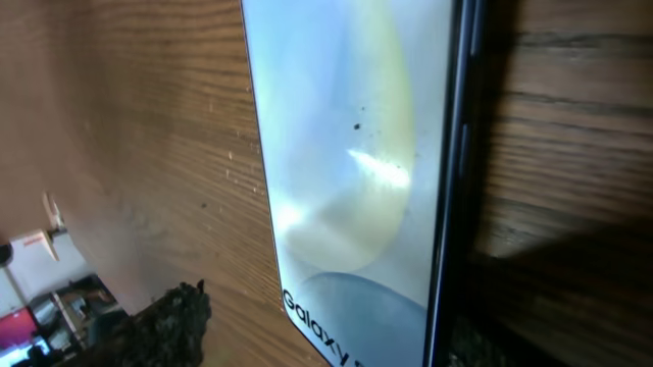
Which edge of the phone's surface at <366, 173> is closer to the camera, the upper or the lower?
the upper edge
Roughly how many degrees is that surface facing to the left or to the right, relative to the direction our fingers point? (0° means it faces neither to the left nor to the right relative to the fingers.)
to the left by 44 deg
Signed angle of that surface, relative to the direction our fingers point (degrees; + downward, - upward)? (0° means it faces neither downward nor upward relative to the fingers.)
0
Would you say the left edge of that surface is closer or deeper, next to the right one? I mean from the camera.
deeper
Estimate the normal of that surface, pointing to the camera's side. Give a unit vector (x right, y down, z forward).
x=-0.69, y=0.29, z=-0.66
